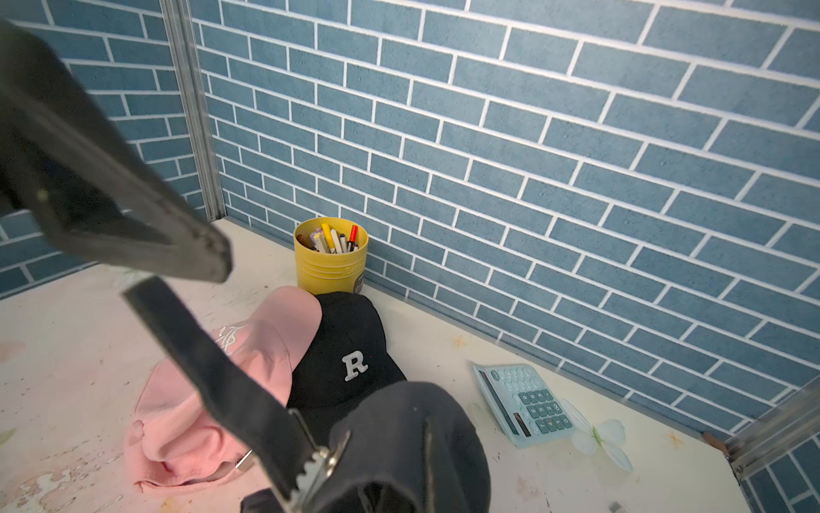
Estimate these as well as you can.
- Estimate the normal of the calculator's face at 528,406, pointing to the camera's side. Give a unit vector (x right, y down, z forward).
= (0.32, -0.81, -0.49)
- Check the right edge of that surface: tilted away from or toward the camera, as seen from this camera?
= Away.
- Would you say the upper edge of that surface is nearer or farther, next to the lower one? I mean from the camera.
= Farther.
